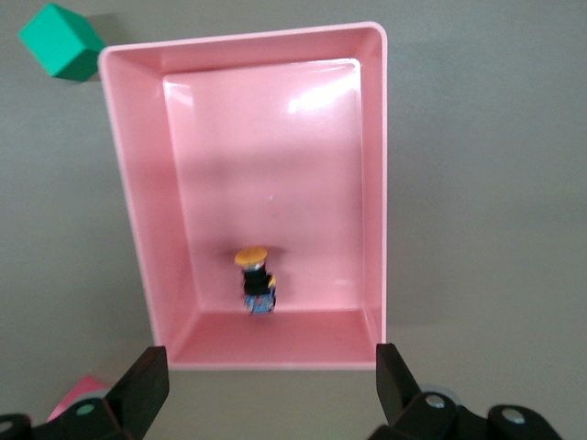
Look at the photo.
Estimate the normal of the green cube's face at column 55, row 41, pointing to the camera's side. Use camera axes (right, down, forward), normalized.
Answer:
(-0.07, 0.28, -0.96)
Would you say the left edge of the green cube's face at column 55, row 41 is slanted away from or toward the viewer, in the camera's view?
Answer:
away
